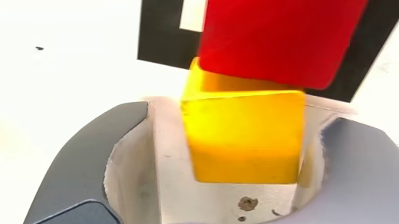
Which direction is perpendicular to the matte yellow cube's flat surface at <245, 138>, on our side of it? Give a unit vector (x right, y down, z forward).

(-0.11, 0.47, -0.87)

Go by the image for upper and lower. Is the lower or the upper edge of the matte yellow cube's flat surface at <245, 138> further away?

lower

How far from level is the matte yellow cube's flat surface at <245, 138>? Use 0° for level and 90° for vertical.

2°

